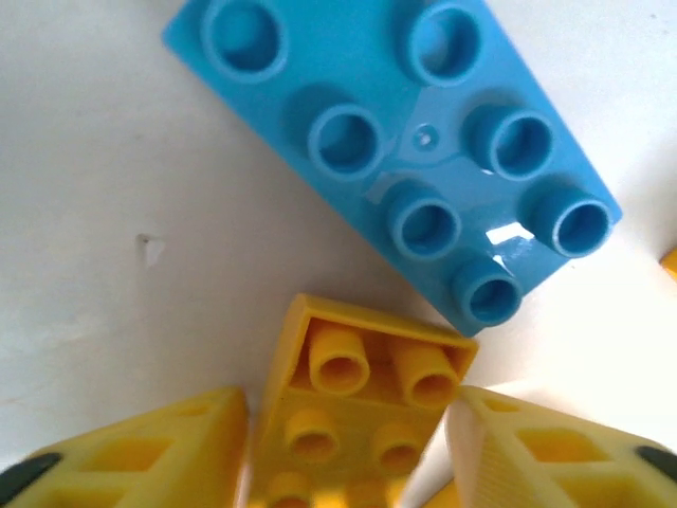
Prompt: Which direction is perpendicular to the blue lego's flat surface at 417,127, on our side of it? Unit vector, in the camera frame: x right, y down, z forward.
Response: [0.12, 0.39, -0.91]

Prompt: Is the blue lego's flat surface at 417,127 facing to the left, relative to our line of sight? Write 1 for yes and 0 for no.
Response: 0

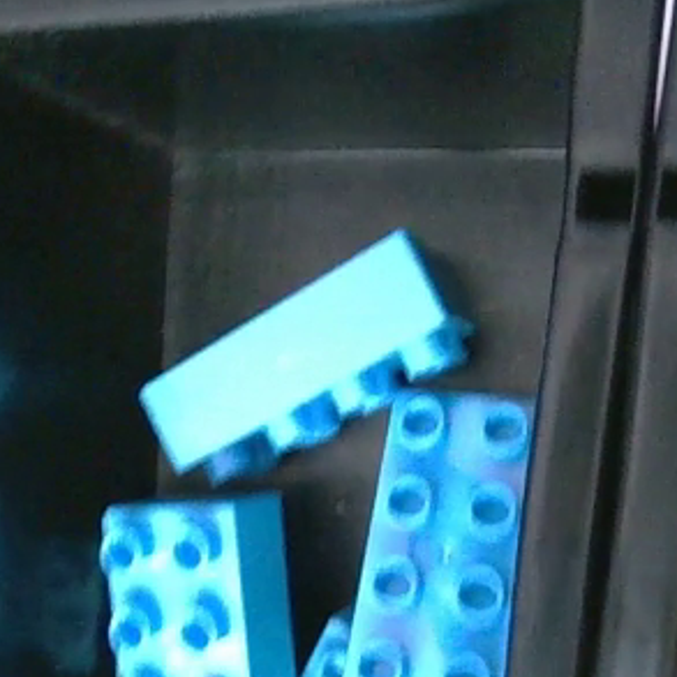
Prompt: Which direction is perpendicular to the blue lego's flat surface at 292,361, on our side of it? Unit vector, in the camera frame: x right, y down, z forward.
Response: [-0.32, -0.08, -0.94]

